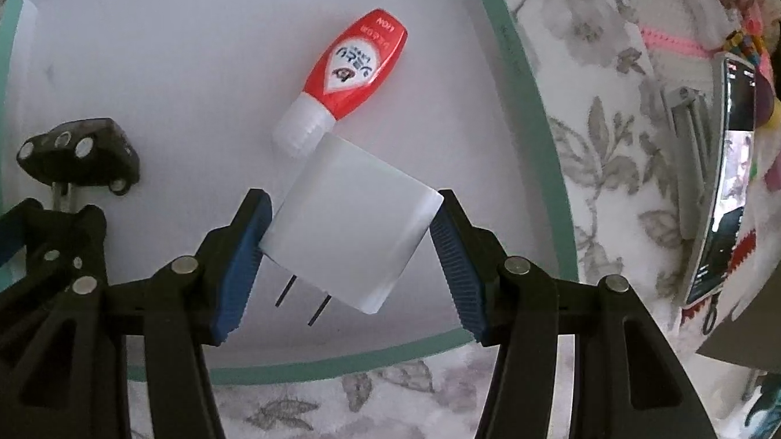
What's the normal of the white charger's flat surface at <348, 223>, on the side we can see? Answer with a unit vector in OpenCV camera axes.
(0.00, 0.04, -1.00)
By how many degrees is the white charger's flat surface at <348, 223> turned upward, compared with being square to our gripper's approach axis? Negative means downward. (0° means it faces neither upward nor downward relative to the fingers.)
31
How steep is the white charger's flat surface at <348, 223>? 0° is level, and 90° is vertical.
9°.
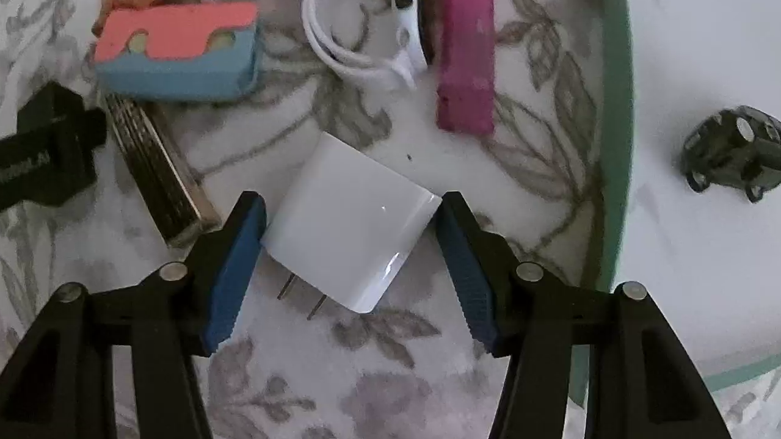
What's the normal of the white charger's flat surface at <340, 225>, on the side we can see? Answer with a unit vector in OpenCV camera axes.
(-0.16, 0.07, -0.98)
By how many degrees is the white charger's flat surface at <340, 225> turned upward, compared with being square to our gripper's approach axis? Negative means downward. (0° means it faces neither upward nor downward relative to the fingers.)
29
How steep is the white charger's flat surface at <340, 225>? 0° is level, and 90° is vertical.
6°.
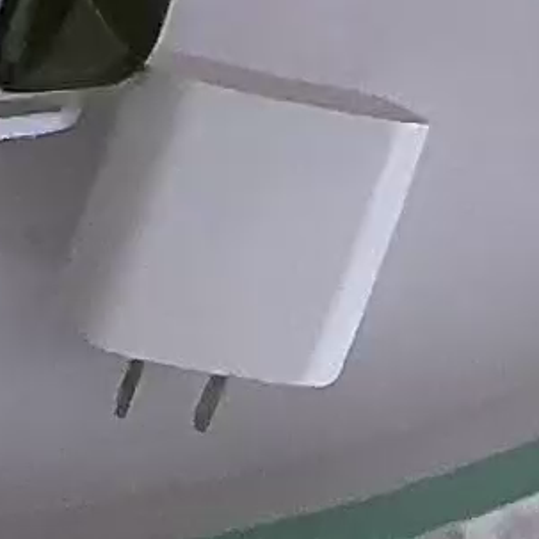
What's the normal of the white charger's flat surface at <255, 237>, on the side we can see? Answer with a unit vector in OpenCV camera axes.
(0.18, 0.39, -0.90)
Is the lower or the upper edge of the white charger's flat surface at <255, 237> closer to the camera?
Upper.
